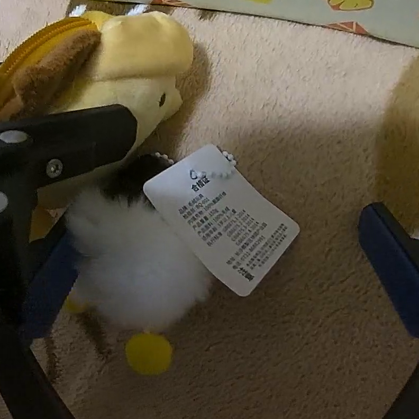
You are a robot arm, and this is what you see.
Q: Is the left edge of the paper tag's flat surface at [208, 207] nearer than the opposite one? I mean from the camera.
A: Yes
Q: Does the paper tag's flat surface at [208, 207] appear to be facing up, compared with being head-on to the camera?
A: Yes
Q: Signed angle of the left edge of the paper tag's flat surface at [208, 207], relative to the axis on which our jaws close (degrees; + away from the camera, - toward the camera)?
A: -29
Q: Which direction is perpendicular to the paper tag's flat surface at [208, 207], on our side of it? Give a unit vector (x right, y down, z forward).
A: x=0.45, y=-0.39, z=-0.80
